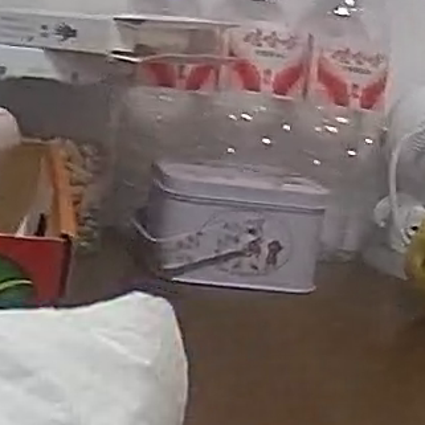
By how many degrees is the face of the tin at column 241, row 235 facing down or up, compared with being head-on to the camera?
11° down
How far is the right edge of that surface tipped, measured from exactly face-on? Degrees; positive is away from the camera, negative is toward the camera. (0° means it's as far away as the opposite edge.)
16
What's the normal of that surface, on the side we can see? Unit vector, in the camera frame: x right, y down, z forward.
[0.24, 0.16, -0.96]
